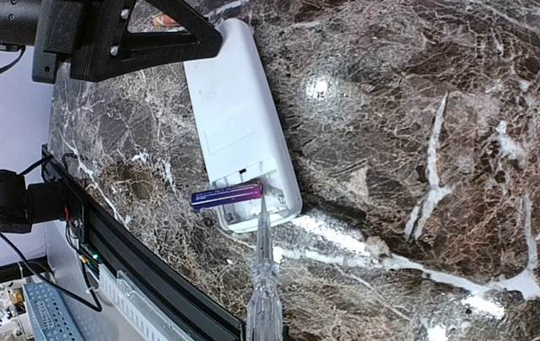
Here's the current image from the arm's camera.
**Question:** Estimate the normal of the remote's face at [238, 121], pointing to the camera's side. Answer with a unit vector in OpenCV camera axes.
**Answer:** x=-0.53, y=0.04, z=-0.85

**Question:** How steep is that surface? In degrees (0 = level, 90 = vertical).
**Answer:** 2°

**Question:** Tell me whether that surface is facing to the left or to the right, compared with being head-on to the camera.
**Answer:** Left

